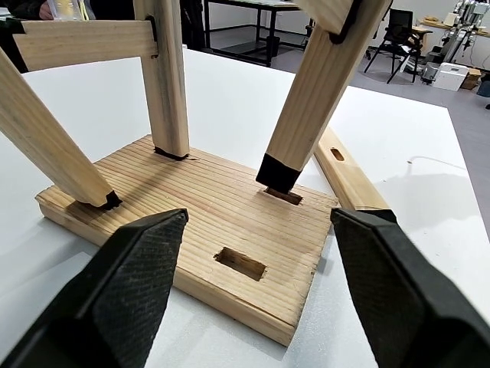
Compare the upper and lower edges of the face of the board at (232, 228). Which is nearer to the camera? the lower edge
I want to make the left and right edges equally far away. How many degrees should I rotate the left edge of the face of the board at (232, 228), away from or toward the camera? turn it away from the camera by 3 degrees
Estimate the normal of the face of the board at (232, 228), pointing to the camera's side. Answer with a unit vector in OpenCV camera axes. (0.09, -0.76, -0.64)
